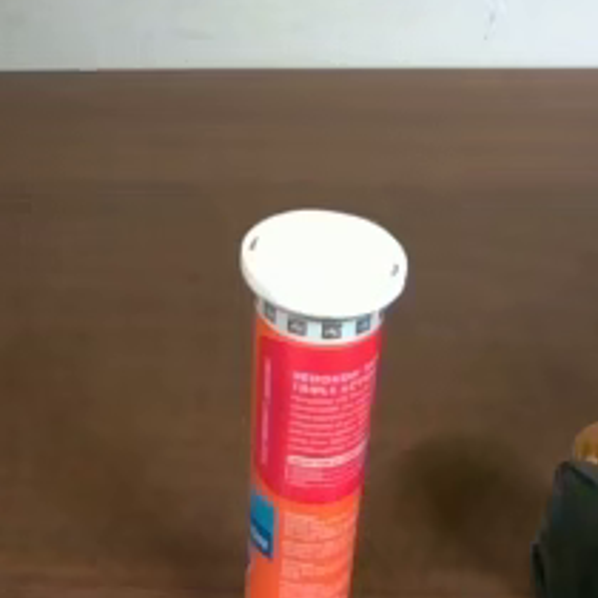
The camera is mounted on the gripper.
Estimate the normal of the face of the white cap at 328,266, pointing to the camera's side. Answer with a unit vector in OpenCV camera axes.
[-0.01, -0.78, -0.62]

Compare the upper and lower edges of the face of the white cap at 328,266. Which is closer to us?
Lower.

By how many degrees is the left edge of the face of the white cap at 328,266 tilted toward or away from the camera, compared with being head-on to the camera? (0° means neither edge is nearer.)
1 degree toward.

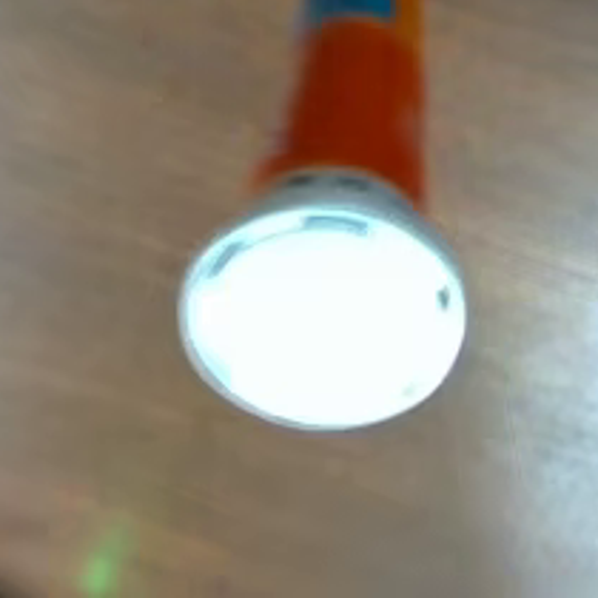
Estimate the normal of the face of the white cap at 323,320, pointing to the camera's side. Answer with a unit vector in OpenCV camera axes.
[-0.13, 0.57, -0.81]

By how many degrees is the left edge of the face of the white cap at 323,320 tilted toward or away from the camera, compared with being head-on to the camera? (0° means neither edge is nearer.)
7 degrees away.

